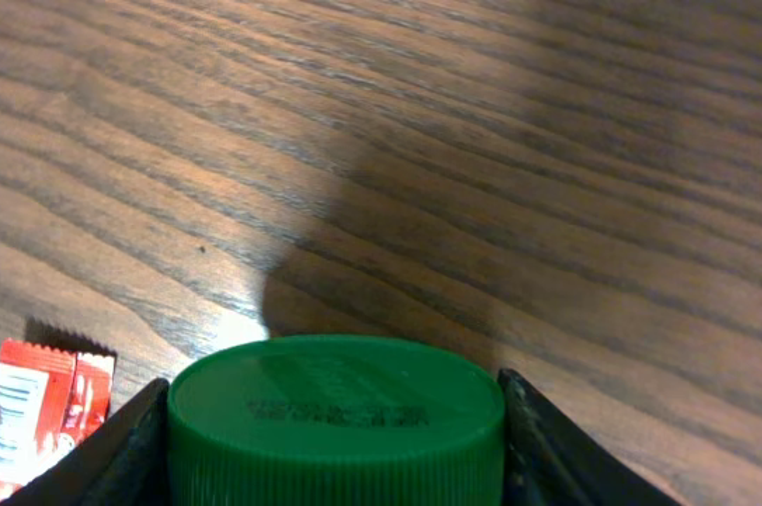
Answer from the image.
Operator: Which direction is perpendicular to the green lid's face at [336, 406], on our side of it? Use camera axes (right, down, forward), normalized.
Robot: [0.03, -0.99, -0.12]
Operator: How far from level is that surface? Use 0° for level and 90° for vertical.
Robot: 88 degrees.
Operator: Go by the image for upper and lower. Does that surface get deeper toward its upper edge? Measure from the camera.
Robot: Yes.
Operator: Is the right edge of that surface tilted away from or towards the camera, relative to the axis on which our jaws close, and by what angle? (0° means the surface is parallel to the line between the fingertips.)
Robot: 1 degree away from the camera.
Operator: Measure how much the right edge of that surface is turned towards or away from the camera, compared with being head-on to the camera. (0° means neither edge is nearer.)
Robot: 3 degrees away from the camera.
